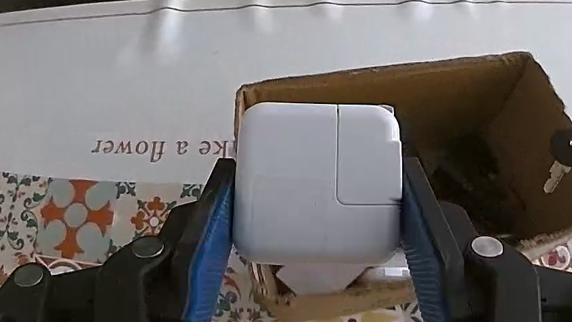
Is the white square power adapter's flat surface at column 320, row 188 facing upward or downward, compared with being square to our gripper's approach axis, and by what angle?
39° up.
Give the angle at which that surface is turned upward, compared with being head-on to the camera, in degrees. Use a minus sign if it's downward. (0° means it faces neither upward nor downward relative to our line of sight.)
7
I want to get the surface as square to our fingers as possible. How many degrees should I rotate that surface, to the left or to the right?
Turn it 1° right.
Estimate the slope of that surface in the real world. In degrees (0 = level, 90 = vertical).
17°.
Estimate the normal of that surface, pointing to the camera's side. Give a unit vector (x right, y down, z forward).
(-0.07, -0.18, -0.98)
